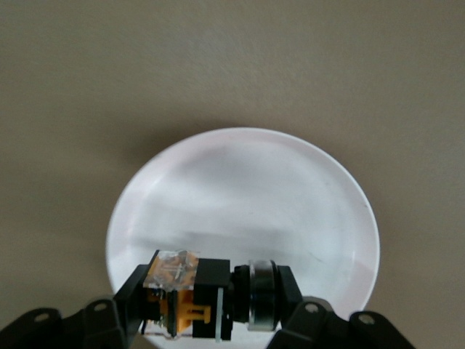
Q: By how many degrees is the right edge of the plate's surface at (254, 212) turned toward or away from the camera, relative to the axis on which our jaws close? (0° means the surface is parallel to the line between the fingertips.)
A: 1 degree toward the camera
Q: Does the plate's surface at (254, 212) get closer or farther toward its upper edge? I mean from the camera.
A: closer
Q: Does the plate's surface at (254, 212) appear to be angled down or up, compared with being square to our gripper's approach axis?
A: down
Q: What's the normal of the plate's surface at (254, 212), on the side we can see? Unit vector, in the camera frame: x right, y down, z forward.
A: (-0.01, 0.26, -0.97)
